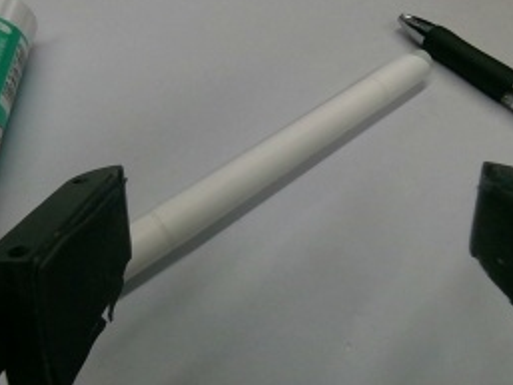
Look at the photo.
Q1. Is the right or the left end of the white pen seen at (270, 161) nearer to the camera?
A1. left

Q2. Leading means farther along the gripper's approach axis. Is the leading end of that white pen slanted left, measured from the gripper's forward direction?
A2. no

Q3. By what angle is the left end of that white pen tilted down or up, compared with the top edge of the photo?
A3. down by 33 deg

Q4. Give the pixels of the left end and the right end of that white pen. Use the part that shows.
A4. (115, 261) and (428, 57)

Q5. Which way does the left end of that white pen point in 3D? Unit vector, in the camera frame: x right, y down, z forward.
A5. (-0.78, 0.52, -0.35)

